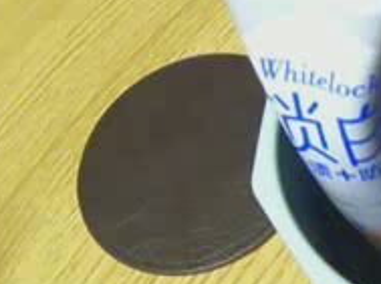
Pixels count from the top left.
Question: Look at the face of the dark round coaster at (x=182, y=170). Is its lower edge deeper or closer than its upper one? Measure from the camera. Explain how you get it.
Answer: Normal (right, down, forward): (-0.42, -0.47, -0.78)
Result: Closer

